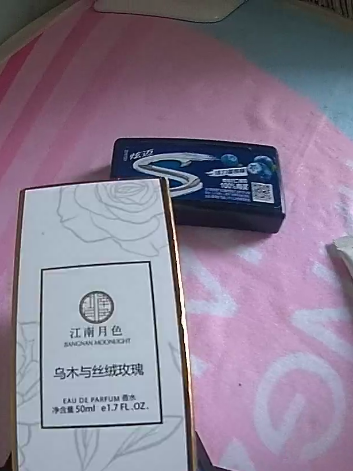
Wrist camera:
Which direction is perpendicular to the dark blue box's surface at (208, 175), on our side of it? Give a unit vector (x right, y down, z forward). x=-0.06, y=-0.47, z=-0.88
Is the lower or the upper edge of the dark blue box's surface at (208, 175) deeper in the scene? upper
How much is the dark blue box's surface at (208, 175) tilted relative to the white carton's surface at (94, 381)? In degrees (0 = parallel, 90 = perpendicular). 8 degrees
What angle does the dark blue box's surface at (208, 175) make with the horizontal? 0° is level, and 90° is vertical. 3 degrees
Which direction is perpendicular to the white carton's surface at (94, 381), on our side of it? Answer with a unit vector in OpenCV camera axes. x=0.07, y=-0.53, z=-0.84
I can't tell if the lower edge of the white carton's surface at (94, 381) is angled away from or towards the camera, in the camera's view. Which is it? towards
